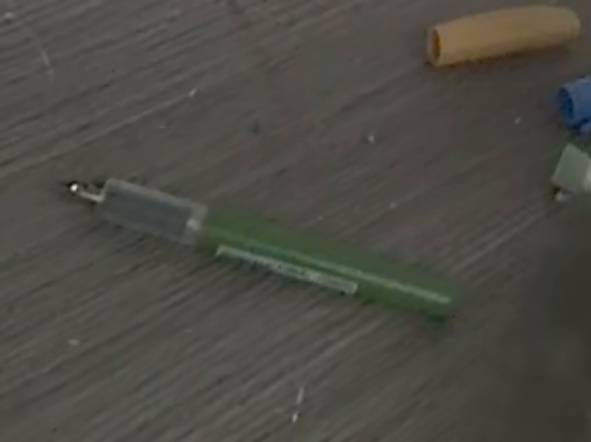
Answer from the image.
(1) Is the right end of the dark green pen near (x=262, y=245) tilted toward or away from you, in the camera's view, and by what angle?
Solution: away from me by 1 deg
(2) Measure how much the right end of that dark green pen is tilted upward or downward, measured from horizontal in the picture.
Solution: downward by 17 deg
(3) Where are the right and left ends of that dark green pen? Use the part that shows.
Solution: (x=453, y=304) and (x=64, y=184)
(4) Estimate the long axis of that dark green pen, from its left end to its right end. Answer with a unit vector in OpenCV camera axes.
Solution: x=0.95, y=0.31, z=0.03
